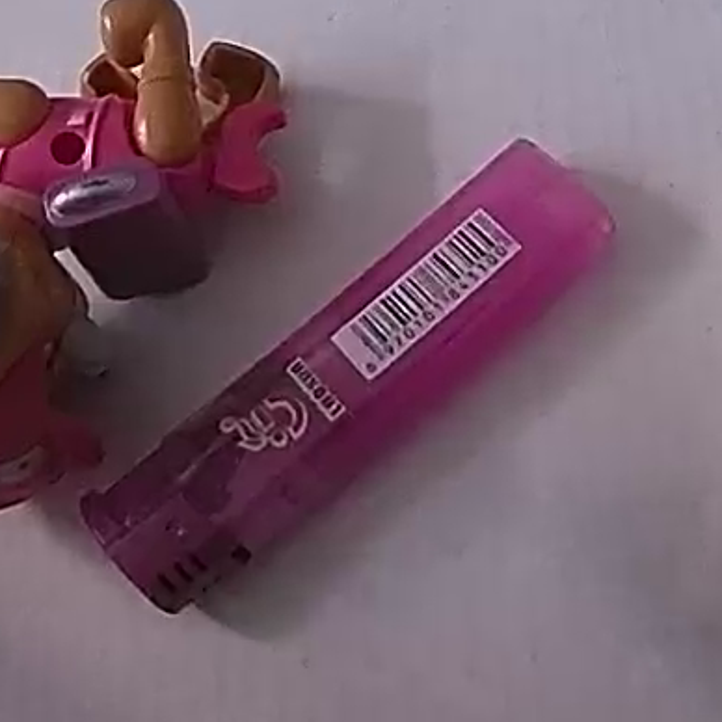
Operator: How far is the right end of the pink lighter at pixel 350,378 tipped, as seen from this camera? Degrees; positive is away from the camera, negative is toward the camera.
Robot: -2
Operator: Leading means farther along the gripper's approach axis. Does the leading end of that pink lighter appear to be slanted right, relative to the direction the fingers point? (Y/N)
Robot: Y
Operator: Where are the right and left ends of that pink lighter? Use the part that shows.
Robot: 572,174 and 119,568
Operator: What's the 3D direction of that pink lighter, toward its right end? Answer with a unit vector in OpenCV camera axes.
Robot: [0.74, -0.67, -0.01]
